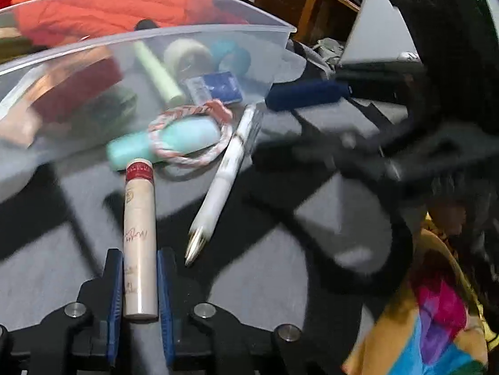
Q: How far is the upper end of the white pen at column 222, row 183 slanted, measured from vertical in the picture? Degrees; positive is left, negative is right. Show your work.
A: Ends: upper column 255, row 99; lower column 184, row 265
Result: -23
